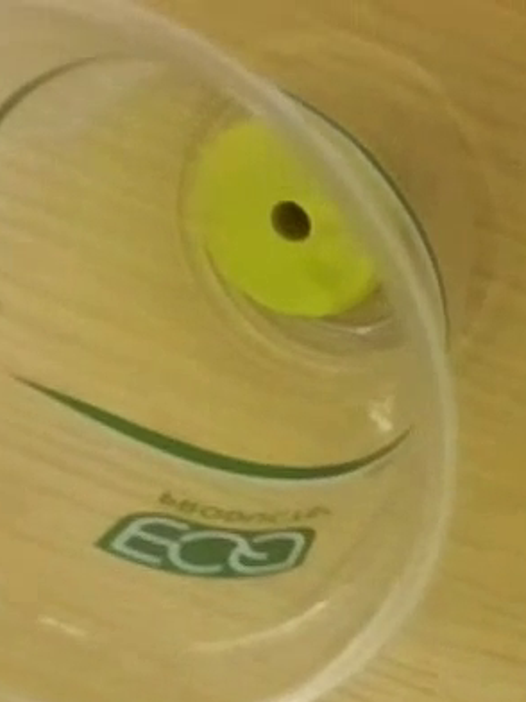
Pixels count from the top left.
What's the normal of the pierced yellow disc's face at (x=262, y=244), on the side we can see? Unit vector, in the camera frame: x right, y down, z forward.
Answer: (-0.34, 0.32, -0.88)
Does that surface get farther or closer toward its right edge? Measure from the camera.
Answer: closer
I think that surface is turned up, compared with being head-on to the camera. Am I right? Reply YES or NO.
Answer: NO
